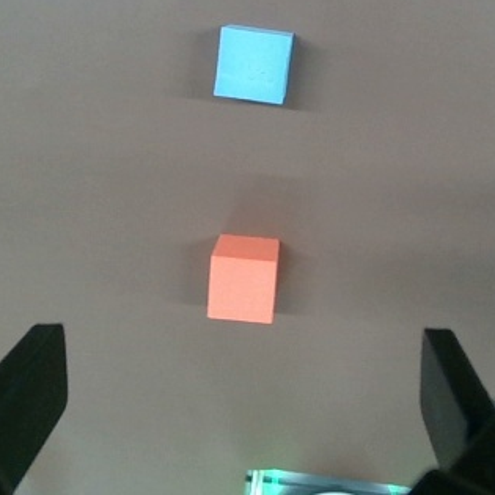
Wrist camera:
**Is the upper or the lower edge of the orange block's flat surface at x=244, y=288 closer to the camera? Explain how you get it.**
Normal (right, down, forward): x=-0.10, y=0.36, z=-0.93
Result: the upper edge

